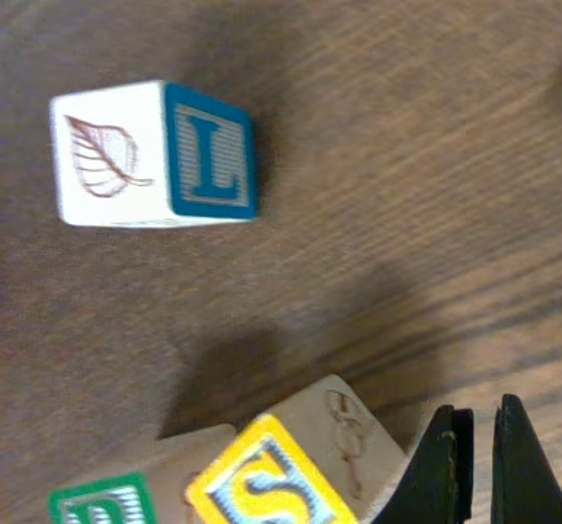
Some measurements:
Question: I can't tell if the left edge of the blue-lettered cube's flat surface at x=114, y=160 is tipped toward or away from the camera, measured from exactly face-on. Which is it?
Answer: Away from the camera.

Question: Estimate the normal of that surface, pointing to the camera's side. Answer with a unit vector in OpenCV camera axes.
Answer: x=-0.56, y=0.05, z=-0.83

